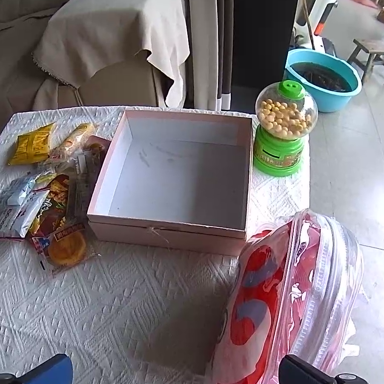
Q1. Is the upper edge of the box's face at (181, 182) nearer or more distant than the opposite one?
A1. more distant

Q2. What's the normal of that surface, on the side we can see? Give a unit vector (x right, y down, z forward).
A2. (-0.03, -0.55, -0.84)

